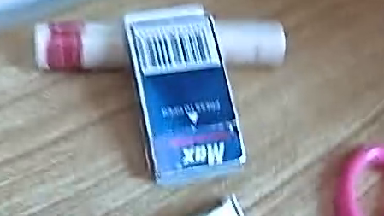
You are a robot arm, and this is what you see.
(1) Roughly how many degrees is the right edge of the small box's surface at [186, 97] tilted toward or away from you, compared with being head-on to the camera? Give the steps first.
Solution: Normal (right, down, forward): [0.22, -0.26, -0.94]
Result: away by 13°
